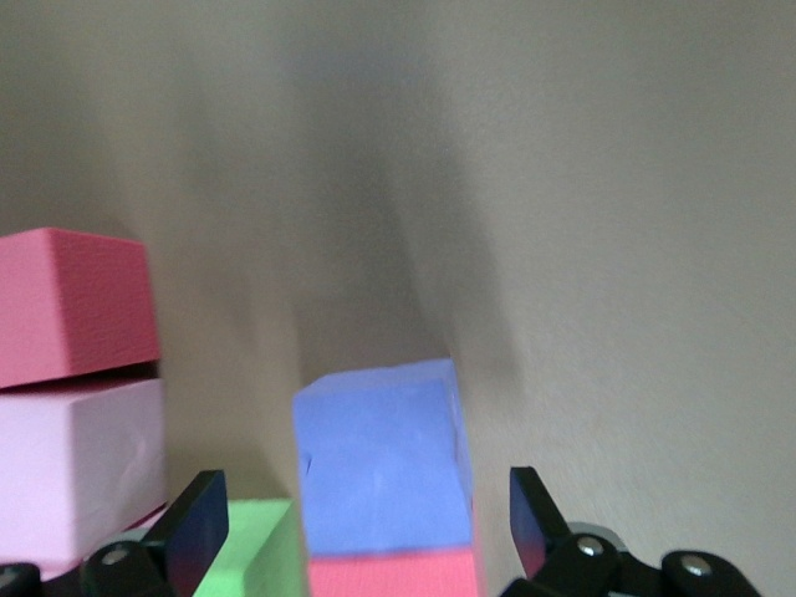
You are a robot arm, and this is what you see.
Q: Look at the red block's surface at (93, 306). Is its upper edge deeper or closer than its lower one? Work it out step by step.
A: Normal (right, down, forward): [0.98, -0.17, -0.12]
Result: deeper
